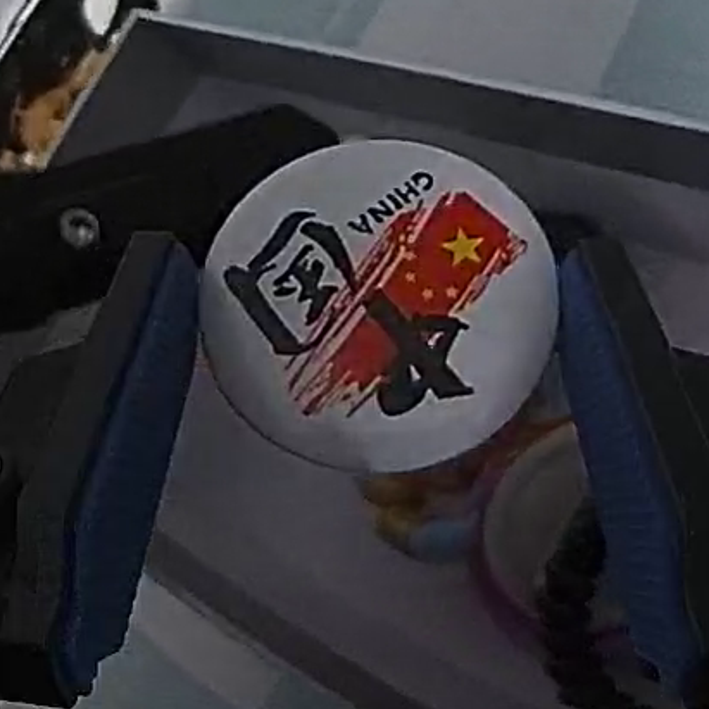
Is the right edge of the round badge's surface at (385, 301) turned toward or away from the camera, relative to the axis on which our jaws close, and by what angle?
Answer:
Toward by 1°.
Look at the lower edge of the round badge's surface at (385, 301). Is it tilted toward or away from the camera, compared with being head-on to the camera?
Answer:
Toward.
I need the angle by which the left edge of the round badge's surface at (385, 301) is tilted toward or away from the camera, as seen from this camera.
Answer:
Away by 1°.
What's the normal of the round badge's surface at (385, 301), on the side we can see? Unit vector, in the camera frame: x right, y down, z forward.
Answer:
(-0.04, -0.26, -0.96)
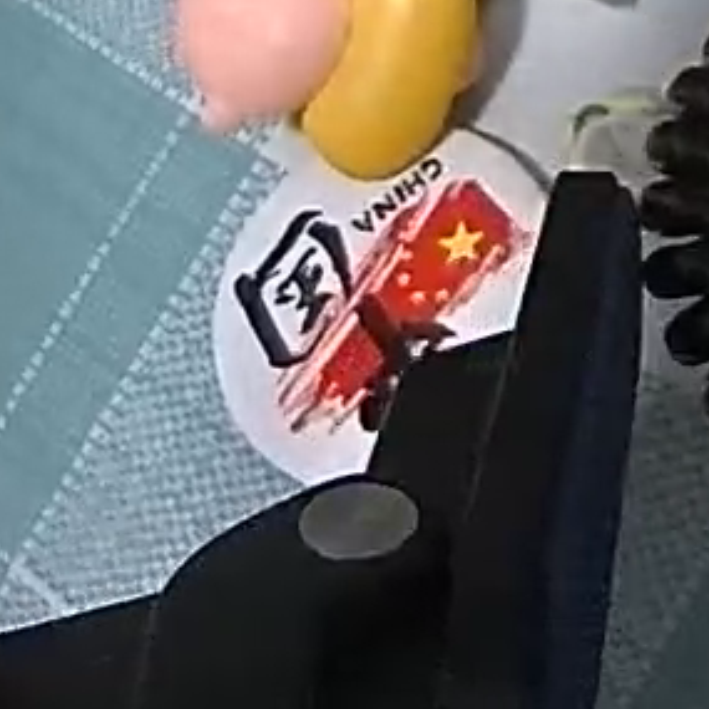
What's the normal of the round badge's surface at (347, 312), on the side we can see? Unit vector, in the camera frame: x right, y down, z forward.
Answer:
(-0.50, -0.30, -0.81)
